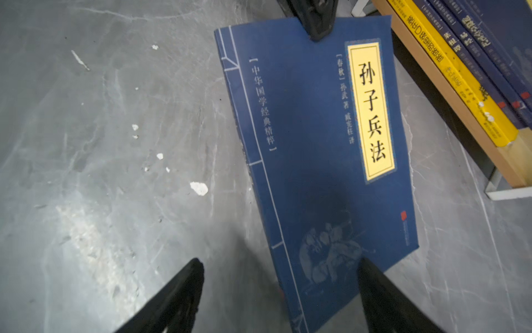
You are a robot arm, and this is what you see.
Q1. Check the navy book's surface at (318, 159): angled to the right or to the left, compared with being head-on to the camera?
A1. Right.

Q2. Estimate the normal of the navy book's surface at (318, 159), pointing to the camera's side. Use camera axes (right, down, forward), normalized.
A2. [0.35, 0.08, -0.93]

